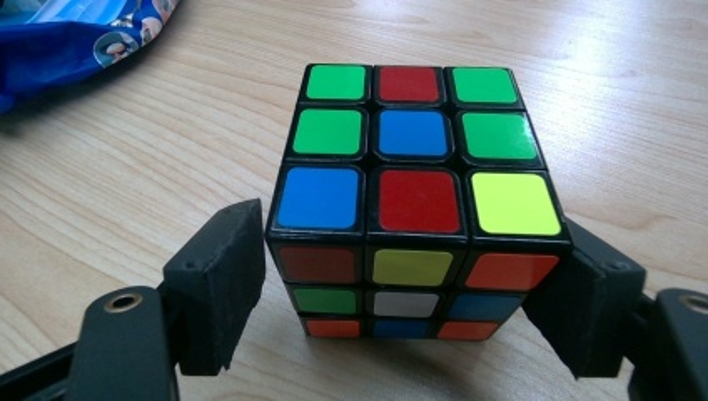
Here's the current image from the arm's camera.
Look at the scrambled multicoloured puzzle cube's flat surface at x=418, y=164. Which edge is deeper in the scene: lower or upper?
The upper edge.

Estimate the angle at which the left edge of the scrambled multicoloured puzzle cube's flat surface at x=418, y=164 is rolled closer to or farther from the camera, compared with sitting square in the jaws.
0°.

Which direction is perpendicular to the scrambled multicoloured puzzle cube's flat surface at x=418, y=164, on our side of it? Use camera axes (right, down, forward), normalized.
[0.01, -0.58, -0.82]

